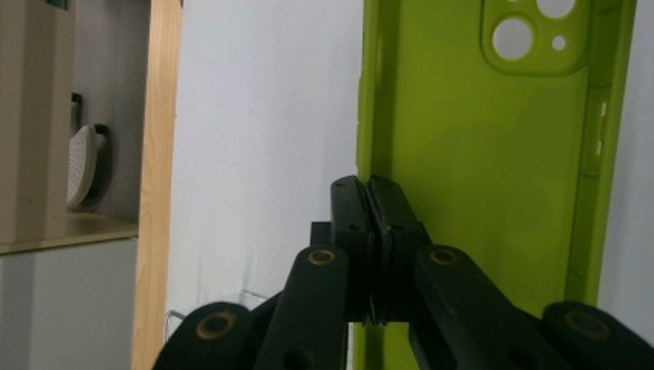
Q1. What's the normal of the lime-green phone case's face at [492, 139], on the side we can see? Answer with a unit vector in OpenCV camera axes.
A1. (-0.11, 0.12, -0.99)

